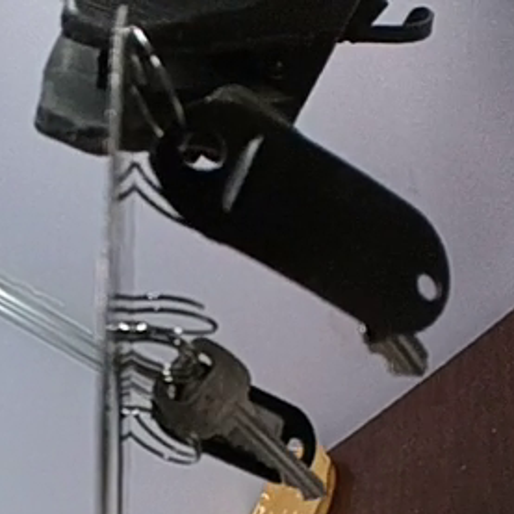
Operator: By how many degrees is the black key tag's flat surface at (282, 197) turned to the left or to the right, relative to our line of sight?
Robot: Right by 4°
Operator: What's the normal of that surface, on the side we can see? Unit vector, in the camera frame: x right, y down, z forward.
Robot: (0.03, 0.10, -0.99)
